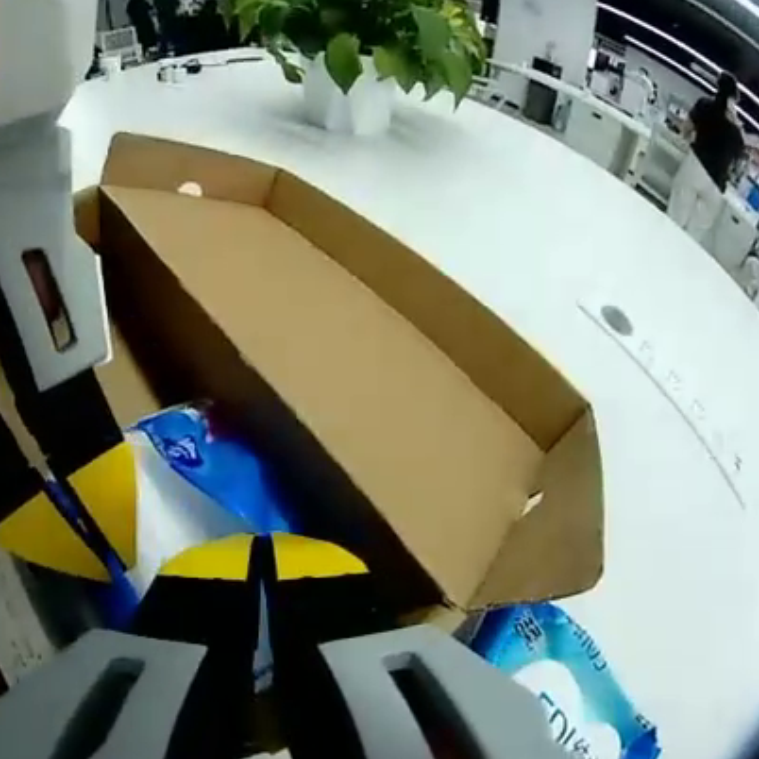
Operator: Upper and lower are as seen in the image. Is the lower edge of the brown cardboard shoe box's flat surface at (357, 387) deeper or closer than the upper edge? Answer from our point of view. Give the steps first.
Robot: Normal (right, down, forward): [0.52, -0.74, -0.43]
Result: Closer
